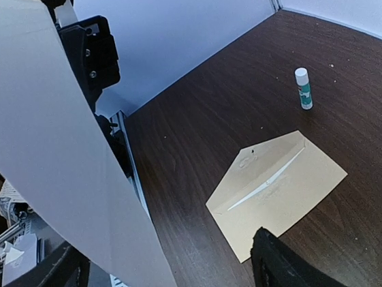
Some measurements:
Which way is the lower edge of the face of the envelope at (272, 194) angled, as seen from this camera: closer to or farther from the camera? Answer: Closer.
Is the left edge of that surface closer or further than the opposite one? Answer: Further.
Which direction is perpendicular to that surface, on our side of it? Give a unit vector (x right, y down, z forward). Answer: [-0.43, -0.57, -0.70]
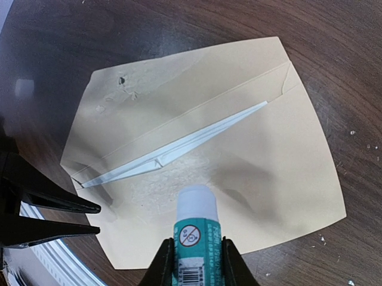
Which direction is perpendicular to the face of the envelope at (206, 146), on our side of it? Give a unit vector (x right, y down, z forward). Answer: [-0.34, 0.08, -0.94]
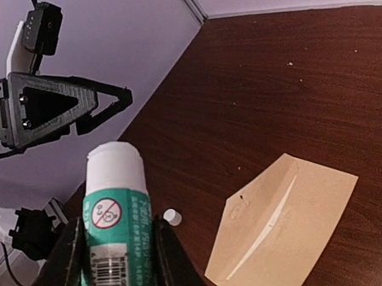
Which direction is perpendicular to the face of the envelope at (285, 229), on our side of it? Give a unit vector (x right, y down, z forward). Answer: [-0.49, -0.54, -0.68]
